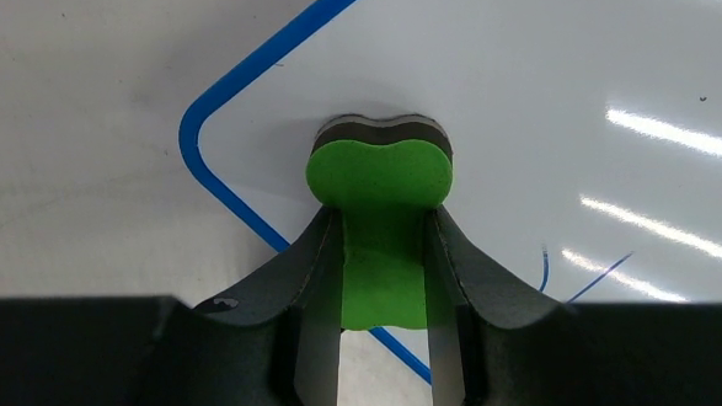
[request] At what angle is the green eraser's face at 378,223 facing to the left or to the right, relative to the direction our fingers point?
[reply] 0°.
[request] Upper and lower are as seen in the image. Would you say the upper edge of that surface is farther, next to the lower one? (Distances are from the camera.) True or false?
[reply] False.
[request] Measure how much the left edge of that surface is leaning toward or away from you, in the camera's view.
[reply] 2° away.
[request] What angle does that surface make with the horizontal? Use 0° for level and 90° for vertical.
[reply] 31°.
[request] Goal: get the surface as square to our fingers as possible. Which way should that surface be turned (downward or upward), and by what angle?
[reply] Turn it 25° down.
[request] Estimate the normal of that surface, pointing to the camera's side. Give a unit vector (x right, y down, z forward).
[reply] (-0.07, 0.52, -0.85)
